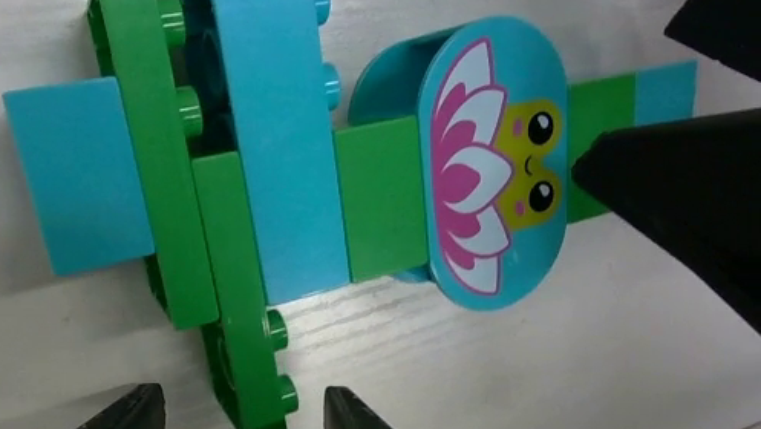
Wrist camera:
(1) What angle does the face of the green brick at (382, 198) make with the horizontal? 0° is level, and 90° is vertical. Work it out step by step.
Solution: Normal (right, down, forward): x=0.45, y=0.11, z=-0.89
Up: x=0.48, y=0.12, z=-0.87
Result: 2 degrees
